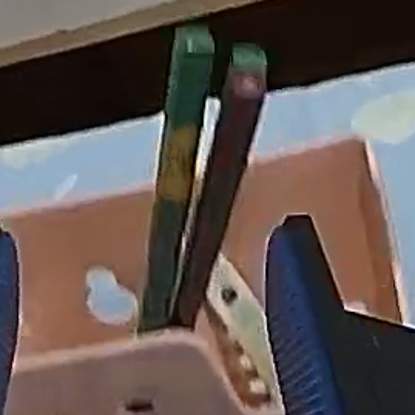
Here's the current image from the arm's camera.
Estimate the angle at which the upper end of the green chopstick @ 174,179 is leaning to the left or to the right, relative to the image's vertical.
9 degrees right
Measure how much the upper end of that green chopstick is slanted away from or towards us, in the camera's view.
42 degrees towards
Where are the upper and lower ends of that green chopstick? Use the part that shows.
198,24 and 150,334
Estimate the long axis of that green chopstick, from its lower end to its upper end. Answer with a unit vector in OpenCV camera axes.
(0.13, -0.73, -0.67)
